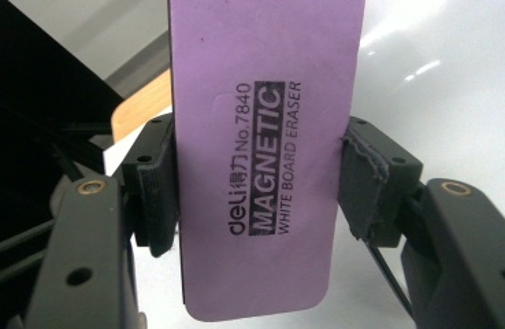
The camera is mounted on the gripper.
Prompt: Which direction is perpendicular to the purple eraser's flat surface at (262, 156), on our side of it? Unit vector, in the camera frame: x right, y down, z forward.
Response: x=0.15, y=0.25, z=-0.96

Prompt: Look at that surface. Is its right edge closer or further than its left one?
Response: further

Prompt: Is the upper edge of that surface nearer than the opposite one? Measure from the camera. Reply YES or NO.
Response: YES

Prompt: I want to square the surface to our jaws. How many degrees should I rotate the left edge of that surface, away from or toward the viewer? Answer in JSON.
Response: {"turn": "away", "degrees": 6}

